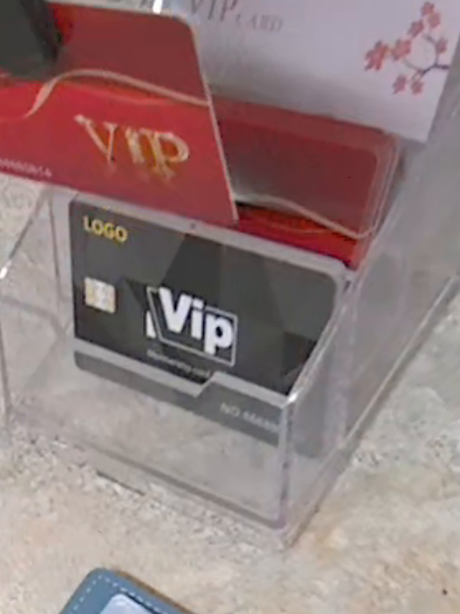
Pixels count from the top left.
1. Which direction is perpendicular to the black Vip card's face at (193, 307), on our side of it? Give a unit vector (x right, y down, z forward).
[-0.54, 0.45, -0.71]
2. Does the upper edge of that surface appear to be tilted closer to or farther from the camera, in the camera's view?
closer to the camera
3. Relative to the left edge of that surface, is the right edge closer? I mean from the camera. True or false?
true
